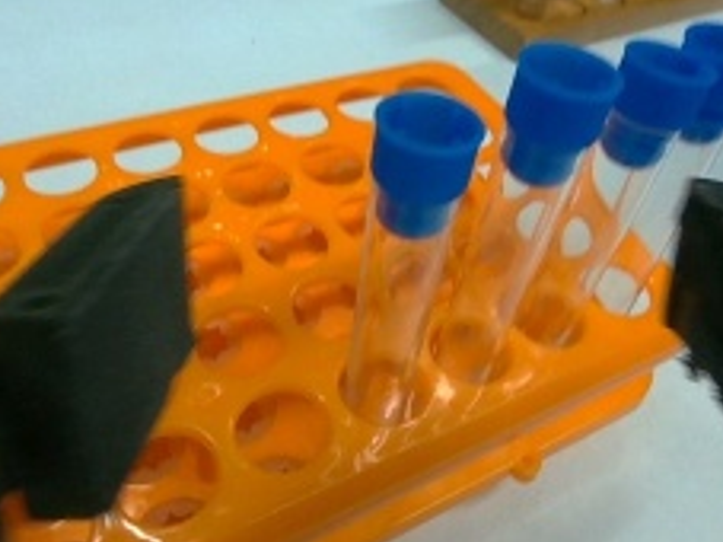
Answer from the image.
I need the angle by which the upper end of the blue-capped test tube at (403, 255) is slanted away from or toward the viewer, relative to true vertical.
Away from the viewer by 2 deg
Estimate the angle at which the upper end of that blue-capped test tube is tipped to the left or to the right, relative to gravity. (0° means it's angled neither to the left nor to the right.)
To the left by 2 deg
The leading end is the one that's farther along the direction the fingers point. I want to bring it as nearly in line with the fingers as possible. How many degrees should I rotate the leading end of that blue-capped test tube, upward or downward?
Turn it upward by 66 deg
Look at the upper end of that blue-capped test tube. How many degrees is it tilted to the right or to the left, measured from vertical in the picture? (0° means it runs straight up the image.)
To the right by 10 deg
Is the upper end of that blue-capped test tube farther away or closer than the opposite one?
Closer
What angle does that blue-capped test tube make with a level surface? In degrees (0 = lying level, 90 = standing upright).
88 deg
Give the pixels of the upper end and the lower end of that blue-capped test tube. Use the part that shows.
(433, 93) and (373, 422)
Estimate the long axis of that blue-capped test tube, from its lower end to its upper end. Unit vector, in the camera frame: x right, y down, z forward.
[0.09, -0.68, -0.73]
